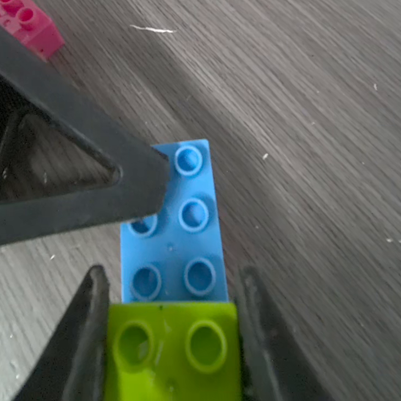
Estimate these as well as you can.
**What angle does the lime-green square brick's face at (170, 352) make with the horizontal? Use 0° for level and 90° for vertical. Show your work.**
Normal (right, down, forward): (-0.06, -0.07, -1.00)
Up: (-0.01, -0.15, -0.99)
Result: 5 degrees.

